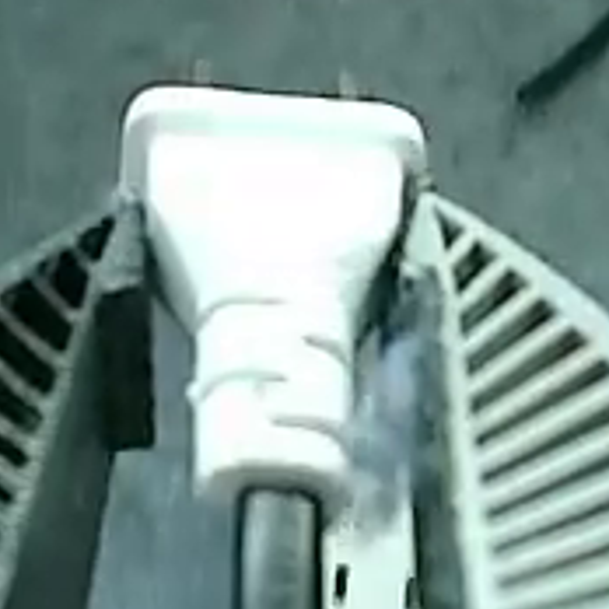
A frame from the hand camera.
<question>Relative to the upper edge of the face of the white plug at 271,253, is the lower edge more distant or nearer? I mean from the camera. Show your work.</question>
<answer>Normal (right, down, forward): [-0.01, -0.54, -0.84]
Result: nearer</answer>
